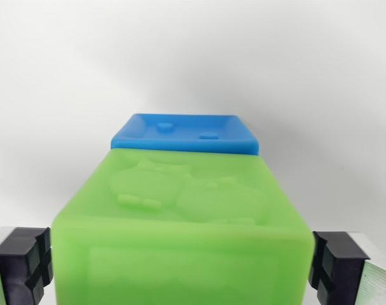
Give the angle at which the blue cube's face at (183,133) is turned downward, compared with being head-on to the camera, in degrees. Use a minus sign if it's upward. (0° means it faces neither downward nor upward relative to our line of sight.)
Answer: -77
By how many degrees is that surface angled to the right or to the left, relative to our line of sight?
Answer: Right by 5°
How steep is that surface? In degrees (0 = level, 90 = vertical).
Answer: 90°
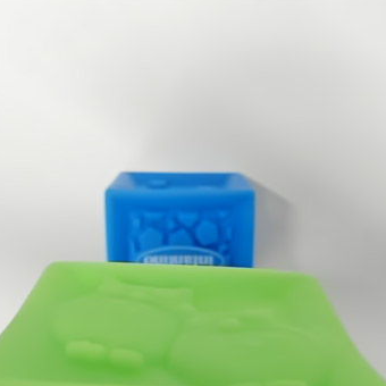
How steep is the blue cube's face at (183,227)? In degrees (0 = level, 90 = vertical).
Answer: 1°
